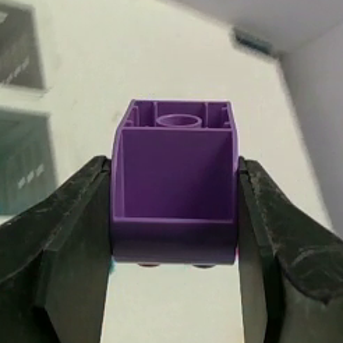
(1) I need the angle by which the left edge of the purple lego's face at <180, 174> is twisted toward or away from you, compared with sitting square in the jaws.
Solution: 2° toward
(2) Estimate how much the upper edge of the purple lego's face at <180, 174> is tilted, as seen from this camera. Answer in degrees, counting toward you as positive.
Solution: -1
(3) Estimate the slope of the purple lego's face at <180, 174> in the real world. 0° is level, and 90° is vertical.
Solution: 50°
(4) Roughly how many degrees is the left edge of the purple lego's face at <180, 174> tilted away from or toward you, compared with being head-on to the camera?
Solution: 1° away
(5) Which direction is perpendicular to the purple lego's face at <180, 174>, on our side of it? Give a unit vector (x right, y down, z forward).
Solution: [-0.03, -0.03, -1.00]
